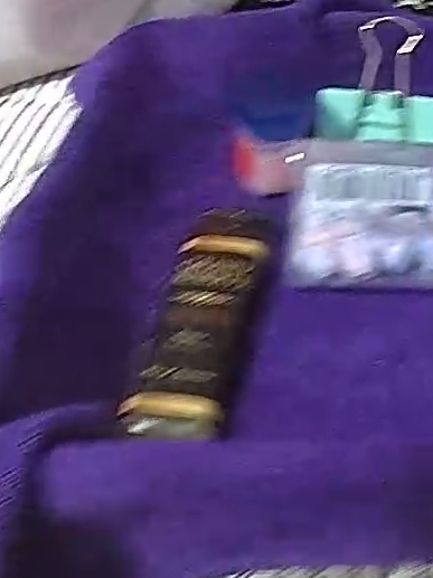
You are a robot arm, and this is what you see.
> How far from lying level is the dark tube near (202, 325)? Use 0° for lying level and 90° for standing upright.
0 degrees
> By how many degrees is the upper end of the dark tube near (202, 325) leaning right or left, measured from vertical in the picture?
17 degrees right
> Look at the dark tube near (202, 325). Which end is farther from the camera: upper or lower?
Upper
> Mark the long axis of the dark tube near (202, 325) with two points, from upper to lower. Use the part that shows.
(241, 206) and (168, 446)
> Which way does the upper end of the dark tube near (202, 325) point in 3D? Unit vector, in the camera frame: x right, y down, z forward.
x=0.21, y=-0.70, z=0.69
